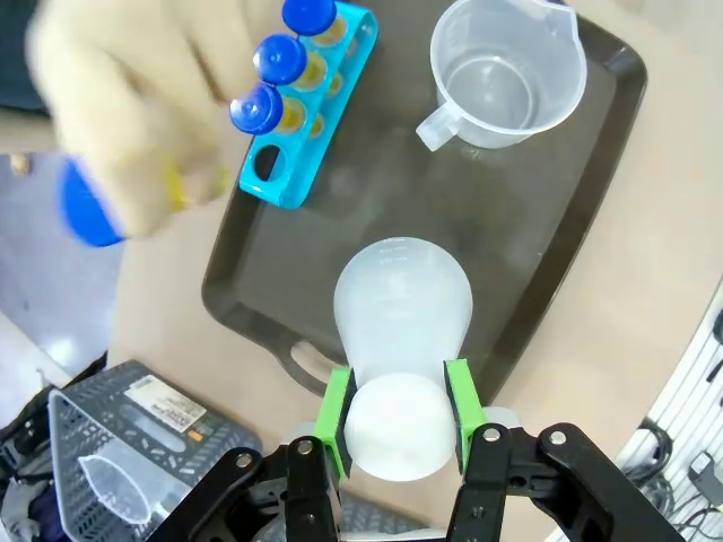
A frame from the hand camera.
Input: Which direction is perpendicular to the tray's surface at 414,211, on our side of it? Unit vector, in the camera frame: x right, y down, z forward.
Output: x=-0.18, y=0.20, z=-0.96
